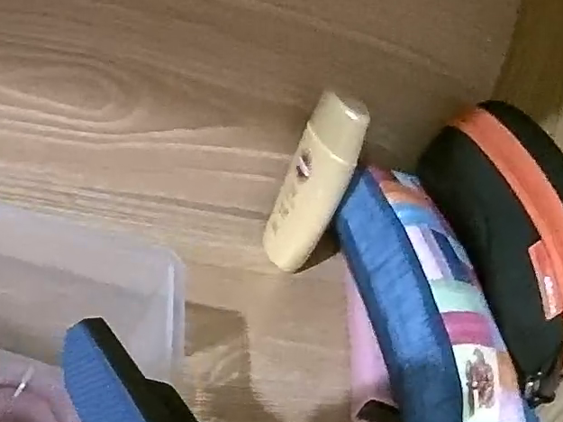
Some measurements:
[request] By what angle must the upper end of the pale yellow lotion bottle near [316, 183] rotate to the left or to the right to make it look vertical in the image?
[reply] turn it left by 24°
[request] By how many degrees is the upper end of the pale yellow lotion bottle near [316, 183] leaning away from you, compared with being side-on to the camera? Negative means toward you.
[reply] -27
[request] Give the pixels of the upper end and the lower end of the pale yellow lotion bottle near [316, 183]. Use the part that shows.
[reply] [350, 97] and [276, 267]
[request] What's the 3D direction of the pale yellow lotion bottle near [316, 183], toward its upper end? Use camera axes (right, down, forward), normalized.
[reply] (0.38, -0.77, -0.51)
